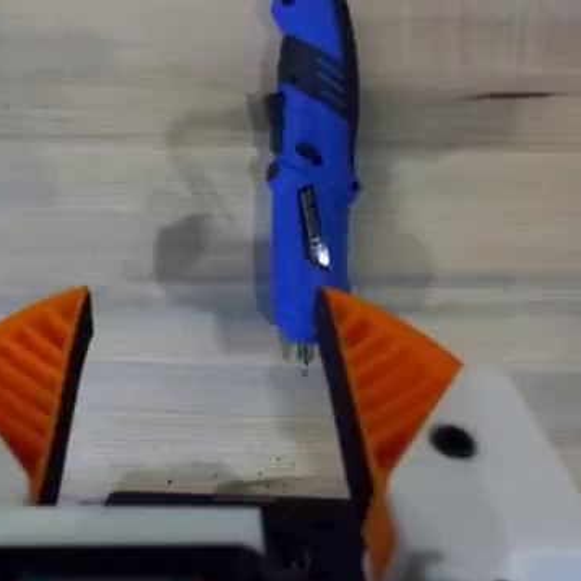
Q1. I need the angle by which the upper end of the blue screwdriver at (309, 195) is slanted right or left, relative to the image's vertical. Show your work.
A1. Ends: upper (326, 0); lower (293, 373)
Result: Right by 5°

